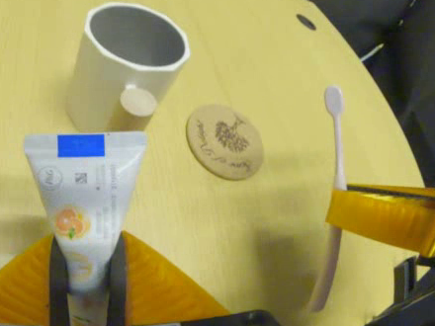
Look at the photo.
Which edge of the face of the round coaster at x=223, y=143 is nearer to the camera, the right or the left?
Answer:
Left.
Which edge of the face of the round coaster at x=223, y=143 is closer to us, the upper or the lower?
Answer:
Lower.
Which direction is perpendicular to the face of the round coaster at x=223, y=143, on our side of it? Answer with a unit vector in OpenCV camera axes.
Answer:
[0.53, -0.41, -0.74]
